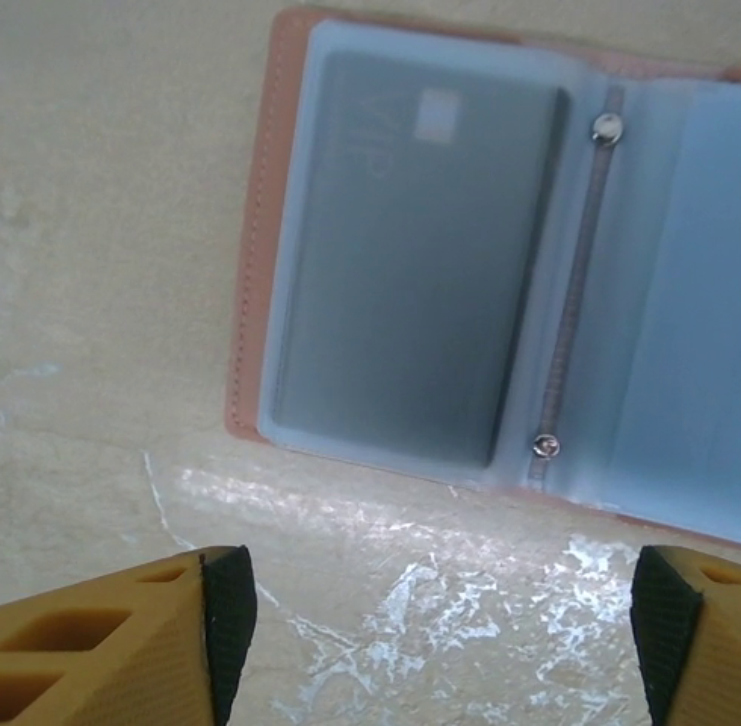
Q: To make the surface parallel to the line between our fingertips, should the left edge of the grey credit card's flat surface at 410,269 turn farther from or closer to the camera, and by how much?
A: Turn it 7° closer to the camera.
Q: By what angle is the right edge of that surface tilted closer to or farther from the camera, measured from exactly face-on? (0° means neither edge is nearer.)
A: 11° closer.
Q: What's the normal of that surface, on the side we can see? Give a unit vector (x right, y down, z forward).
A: x=-0.25, y=0.14, z=-0.96
